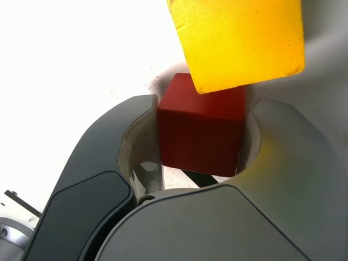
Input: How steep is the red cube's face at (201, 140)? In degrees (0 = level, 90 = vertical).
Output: 6 degrees
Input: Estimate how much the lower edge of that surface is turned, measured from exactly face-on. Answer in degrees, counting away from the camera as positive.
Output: 35
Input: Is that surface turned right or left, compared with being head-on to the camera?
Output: left
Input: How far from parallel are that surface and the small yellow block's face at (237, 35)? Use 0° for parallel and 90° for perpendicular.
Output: 5 degrees
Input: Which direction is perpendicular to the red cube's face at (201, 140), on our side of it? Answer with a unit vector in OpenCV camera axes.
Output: x=-0.28, y=0.53, z=-0.80
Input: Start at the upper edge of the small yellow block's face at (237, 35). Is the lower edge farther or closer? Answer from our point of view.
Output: farther
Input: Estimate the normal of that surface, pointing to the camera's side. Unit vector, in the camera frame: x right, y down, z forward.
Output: x=-0.23, y=0.60, z=-0.77
